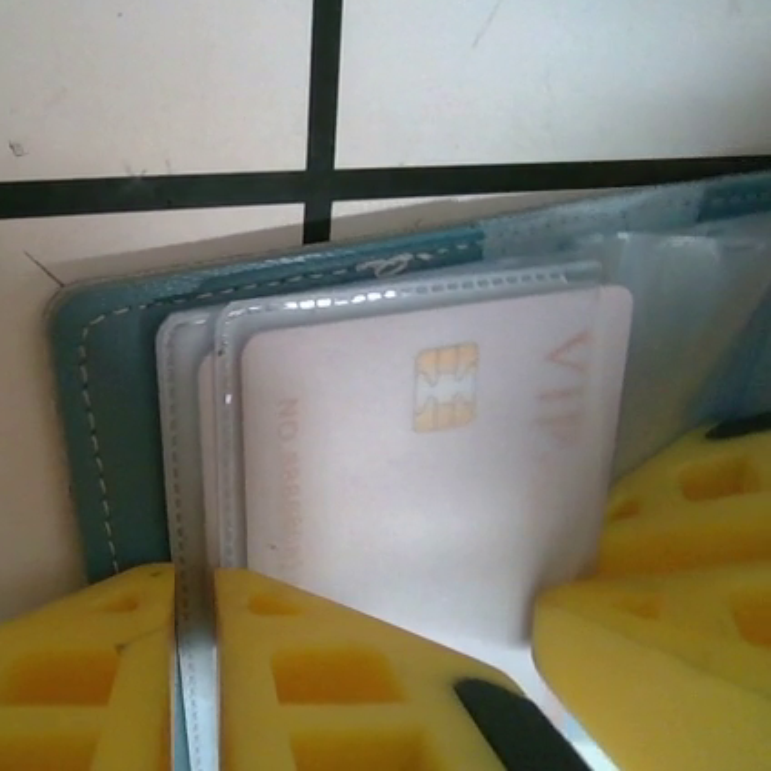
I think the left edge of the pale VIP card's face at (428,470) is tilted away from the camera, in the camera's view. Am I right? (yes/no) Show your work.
Normal (right, down, forward): (0.48, 0.33, -0.81)
Result: no
